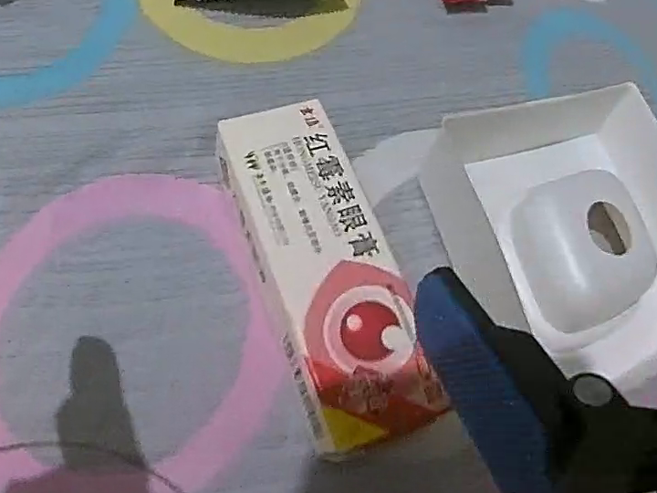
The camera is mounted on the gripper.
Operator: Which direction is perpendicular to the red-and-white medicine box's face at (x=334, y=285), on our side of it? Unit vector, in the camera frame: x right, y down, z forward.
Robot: (0.17, -0.37, -0.91)
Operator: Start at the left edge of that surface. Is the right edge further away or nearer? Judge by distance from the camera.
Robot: further away
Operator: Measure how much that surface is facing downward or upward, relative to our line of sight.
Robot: up by 18°
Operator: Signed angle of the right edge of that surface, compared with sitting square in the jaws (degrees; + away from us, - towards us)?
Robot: -3
